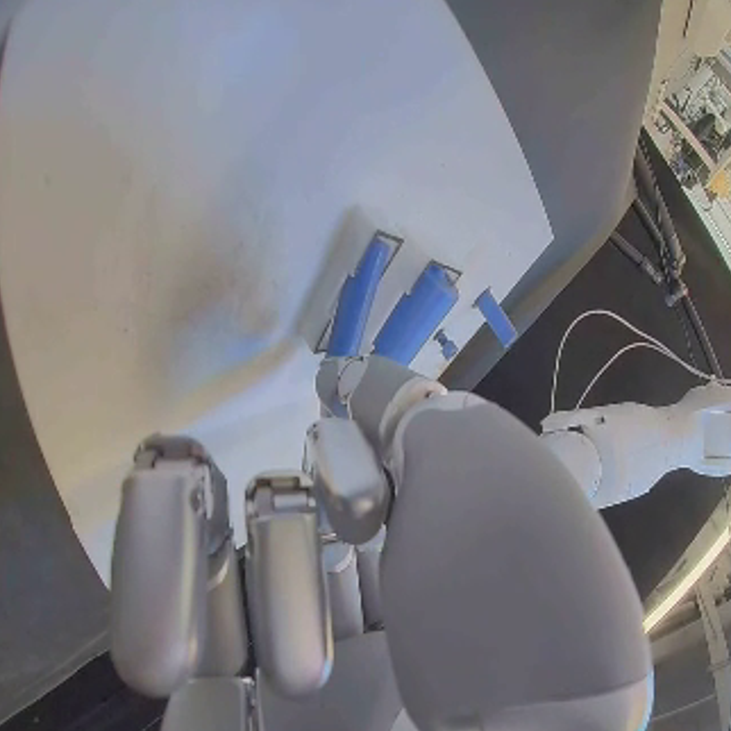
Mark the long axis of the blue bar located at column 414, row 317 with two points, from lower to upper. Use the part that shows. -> column 380, row 358 and column 449, row 277
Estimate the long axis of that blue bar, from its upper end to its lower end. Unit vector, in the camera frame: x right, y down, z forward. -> (-0.62, 0.64, 0.46)
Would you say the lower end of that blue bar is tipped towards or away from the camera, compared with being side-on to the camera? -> away
